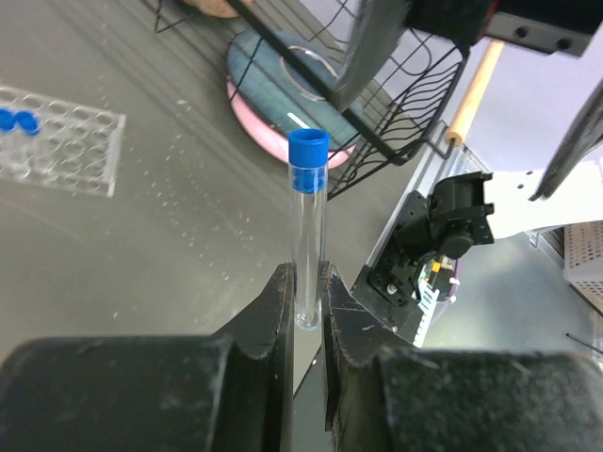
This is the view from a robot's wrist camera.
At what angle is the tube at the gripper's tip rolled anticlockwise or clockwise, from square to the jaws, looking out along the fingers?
2° clockwise
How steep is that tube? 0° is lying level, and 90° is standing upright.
50°
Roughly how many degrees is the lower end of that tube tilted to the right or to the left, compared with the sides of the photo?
1° left
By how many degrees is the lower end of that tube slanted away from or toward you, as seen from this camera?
42° away
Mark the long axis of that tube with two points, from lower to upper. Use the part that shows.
306,330 and 310,129
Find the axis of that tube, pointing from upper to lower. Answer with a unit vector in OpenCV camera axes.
x=0.00, y=0.79, z=0.61
